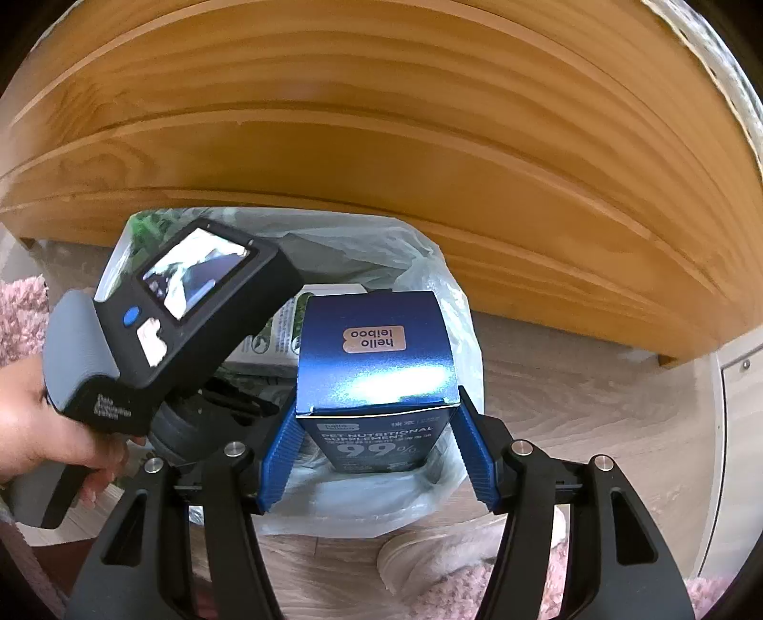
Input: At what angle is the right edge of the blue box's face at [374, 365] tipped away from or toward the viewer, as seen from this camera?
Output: 2 deg toward
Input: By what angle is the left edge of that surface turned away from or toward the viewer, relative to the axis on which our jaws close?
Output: 1 deg away
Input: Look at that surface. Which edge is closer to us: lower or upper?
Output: lower
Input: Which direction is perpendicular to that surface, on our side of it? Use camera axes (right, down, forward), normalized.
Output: (-0.02, -0.53, -0.85)
